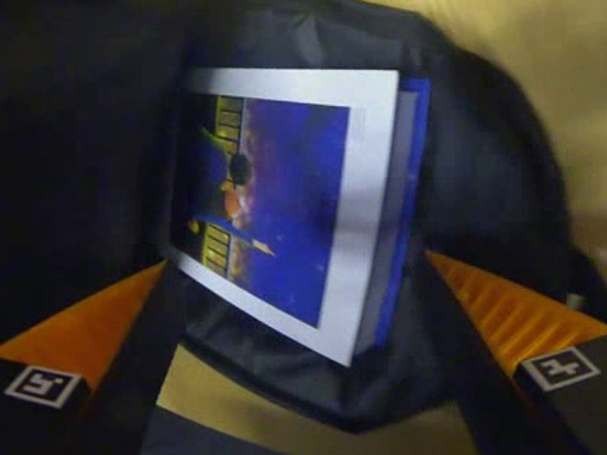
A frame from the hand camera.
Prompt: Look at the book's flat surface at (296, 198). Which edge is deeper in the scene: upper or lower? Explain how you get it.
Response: Normal (right, down, forward): [-0.66, 0.22, -0.72]
Result: lower

